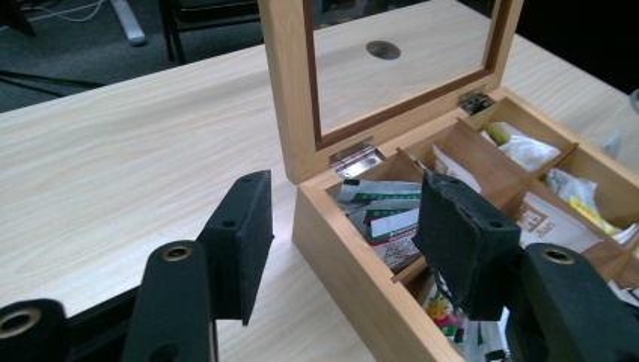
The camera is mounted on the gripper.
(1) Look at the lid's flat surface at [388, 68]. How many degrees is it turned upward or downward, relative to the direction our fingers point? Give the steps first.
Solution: Normal (right, down, forward): (0.55, 0.29, -0.78)
Fingers: (0.00, -0.30, 0.95)
Result: 3° down
